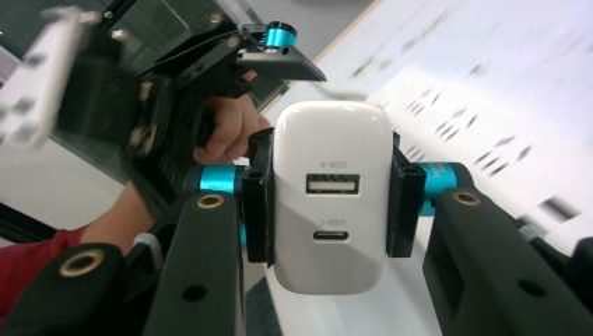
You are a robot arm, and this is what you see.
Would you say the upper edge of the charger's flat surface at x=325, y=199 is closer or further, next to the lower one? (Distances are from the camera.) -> closer
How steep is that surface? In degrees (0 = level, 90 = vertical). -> 65°
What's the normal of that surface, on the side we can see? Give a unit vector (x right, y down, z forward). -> (-0.05, 0.14, -0.99)
